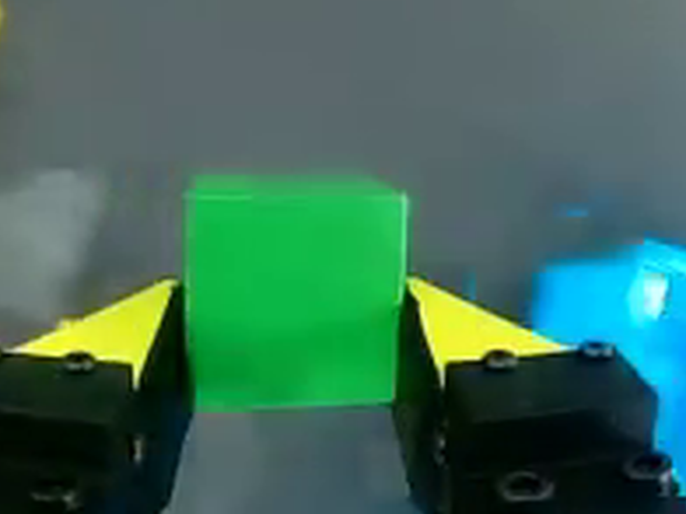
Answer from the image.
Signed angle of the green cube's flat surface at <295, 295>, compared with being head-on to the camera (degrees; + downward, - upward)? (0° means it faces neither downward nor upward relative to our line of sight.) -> 14
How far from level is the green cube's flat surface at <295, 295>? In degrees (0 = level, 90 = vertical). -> 15°
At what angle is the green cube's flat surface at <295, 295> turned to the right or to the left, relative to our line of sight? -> 6° to the right
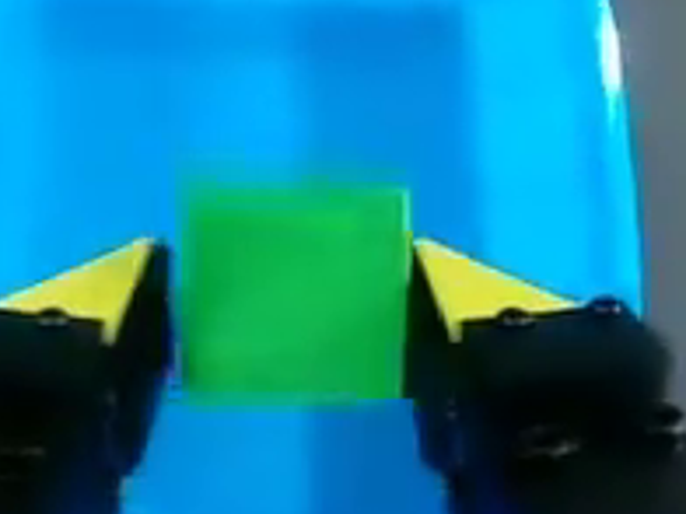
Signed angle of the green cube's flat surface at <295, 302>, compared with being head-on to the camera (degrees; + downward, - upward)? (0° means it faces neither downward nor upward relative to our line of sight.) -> 12
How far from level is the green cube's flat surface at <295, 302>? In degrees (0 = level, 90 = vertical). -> 15°
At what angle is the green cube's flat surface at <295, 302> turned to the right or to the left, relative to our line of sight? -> 2° to the right
